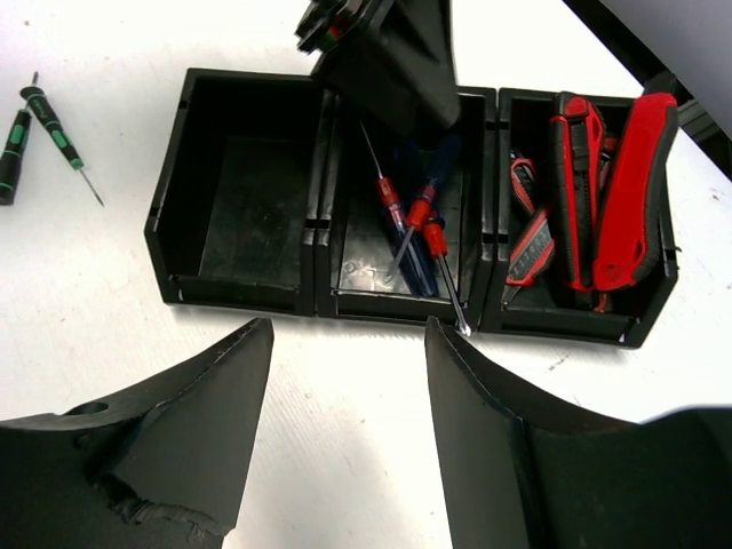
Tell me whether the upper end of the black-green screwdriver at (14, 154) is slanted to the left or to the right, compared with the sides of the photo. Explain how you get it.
Ends: upper (25, 104); lower (3, 204)
Result: Right.
